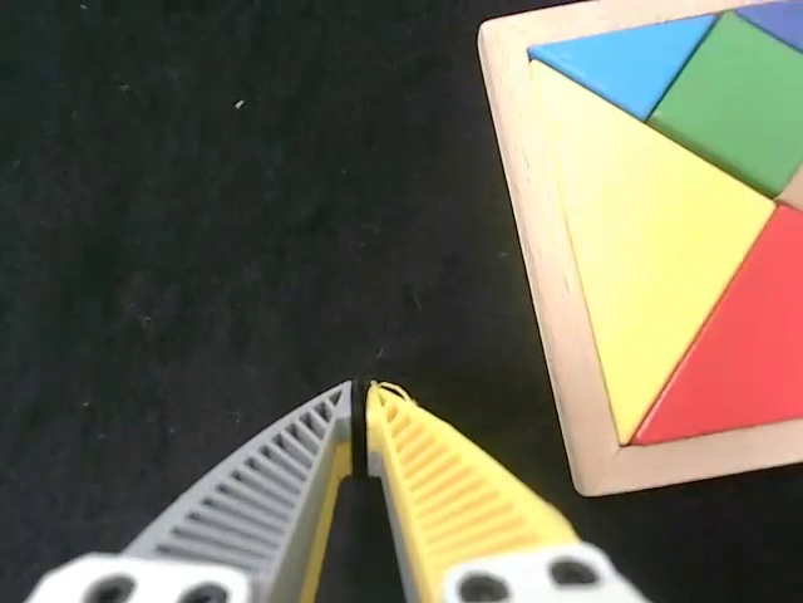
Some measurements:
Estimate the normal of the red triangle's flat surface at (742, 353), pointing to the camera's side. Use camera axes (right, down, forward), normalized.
[-0.04, -0.12, -0.99]
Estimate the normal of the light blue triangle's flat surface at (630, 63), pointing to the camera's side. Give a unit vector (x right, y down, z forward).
[-0.03, -0.14, -0.99]
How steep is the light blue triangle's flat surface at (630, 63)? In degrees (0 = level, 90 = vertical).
1 degree
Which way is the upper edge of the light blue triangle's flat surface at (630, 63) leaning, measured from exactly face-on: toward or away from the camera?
away from the camera
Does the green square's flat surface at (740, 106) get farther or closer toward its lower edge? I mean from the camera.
closer
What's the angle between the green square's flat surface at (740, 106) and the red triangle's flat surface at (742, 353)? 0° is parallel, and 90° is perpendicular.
2 degrees
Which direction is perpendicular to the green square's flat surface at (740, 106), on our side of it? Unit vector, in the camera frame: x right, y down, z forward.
[-0.05, -0.16, -0.99]
